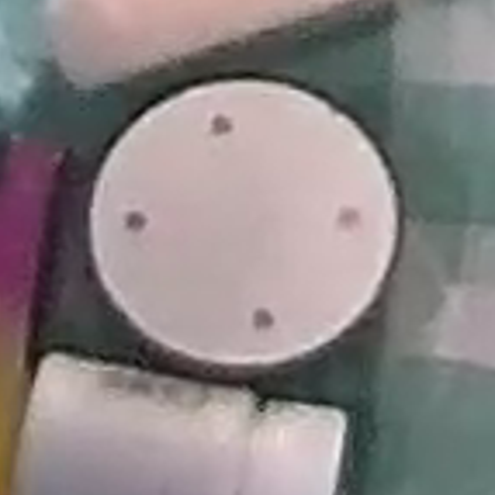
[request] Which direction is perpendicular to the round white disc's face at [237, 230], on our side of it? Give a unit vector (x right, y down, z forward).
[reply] (0.03, -0.26, -0.96)
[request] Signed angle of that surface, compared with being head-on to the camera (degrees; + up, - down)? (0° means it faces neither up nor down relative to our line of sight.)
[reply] 16
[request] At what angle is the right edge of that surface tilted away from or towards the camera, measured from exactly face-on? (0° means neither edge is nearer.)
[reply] 2° away
